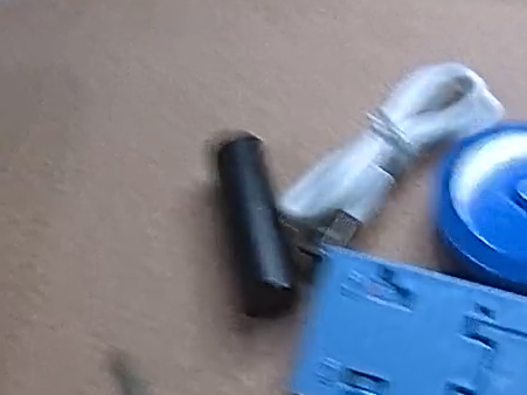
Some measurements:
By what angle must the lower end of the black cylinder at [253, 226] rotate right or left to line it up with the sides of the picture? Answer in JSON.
{"turn": "left", "degrees": 12}

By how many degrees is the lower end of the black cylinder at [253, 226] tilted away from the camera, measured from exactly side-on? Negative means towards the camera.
-32

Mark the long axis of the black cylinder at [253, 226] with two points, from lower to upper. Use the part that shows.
[273, 317] and [233, 135]

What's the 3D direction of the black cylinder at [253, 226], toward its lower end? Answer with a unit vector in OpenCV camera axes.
(0.19, 0.81, -0.55)

